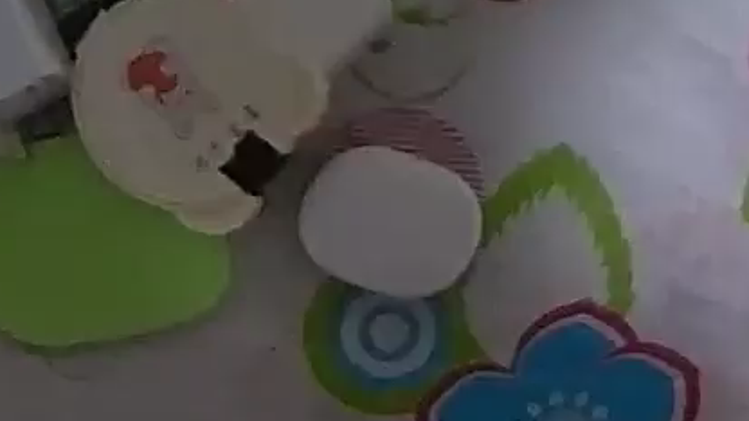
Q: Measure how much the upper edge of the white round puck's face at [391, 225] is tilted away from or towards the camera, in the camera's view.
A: 0°
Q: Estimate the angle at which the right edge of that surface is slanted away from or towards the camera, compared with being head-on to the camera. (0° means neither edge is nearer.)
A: towards the camera by 3°
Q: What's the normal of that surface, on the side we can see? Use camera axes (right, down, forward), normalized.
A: (-0.07, -0.02, -1.00)
